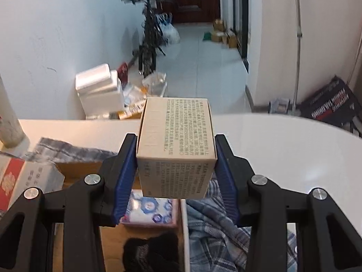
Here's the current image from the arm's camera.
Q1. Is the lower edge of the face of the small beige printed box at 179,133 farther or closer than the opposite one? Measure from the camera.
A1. closer

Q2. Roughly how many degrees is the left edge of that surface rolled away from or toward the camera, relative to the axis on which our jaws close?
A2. toward by 1 degree

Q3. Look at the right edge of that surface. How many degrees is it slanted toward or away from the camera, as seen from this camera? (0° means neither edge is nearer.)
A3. away by 3 degrees

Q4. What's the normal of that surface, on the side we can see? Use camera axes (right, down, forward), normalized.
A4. [0.04, -0.65, -0.76]

